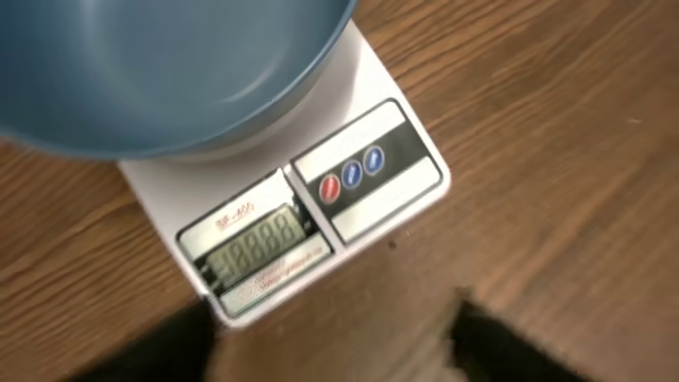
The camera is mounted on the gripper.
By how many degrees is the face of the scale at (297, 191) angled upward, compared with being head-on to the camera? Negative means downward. 0
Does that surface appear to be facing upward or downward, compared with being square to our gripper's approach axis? upward
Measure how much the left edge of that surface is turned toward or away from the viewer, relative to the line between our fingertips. 3° toward the viewer
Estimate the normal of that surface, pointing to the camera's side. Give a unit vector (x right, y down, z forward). x=0.06, y=0.00, z=-1.00
